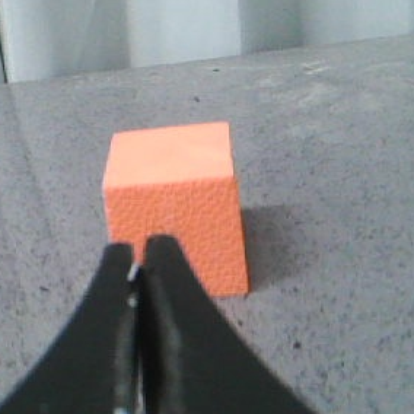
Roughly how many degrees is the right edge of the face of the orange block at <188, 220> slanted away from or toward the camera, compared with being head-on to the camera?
0°
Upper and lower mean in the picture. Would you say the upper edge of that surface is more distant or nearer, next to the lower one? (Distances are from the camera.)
nearer
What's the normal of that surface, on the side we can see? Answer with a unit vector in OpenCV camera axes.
[0.02, 0.50, -0.87]
